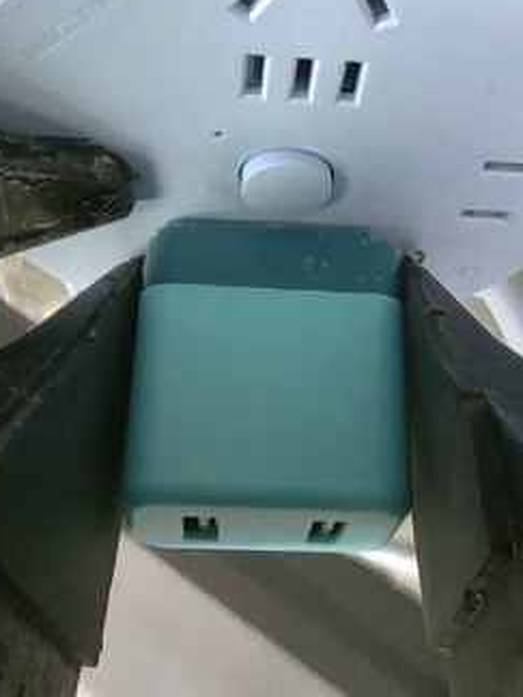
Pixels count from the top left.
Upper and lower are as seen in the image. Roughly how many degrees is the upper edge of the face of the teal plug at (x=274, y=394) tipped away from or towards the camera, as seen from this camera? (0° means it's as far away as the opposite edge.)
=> away by 17 degrees
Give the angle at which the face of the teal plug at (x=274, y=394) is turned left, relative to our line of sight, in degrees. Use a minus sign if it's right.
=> -1
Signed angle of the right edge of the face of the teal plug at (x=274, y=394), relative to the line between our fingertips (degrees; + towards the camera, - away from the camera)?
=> -3
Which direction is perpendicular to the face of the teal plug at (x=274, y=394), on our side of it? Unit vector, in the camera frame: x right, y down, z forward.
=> x=0.01, y=-0.35, z=-0.94
